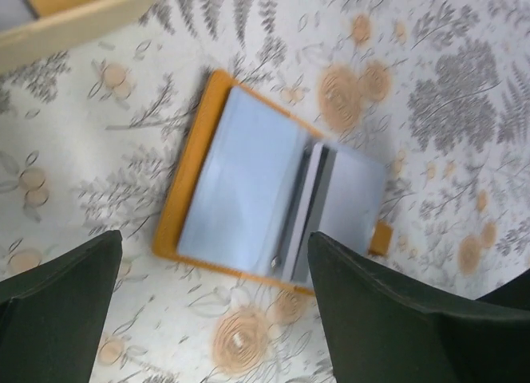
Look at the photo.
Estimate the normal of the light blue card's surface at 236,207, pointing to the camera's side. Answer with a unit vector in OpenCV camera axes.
x=0.59, y=0.01, z=-0.81
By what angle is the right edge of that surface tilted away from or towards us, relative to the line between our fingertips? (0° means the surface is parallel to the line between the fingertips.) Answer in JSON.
{"direction": "away", "degrees": 29}
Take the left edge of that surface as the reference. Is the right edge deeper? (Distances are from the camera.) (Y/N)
Y
